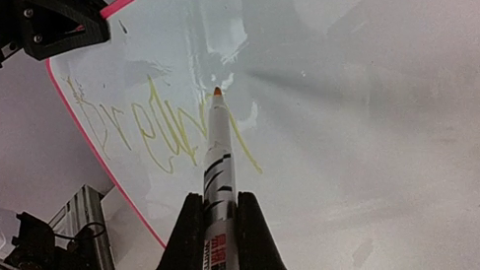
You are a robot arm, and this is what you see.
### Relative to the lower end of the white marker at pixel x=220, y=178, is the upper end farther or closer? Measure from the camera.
Farther.

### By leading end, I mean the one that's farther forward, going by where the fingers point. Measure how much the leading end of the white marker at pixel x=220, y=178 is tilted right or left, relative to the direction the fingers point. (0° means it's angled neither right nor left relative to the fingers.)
0°.

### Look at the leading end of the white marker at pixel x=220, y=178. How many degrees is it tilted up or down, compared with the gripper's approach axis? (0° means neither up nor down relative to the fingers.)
Down by 5°.

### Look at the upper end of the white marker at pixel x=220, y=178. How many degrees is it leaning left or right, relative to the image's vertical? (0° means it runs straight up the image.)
0°.

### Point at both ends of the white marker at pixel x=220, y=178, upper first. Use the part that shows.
x=219, y=87 and x=220, y=269

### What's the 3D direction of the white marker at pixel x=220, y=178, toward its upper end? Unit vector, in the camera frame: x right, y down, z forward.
x=-0.05, y=-0.62, z=0.78

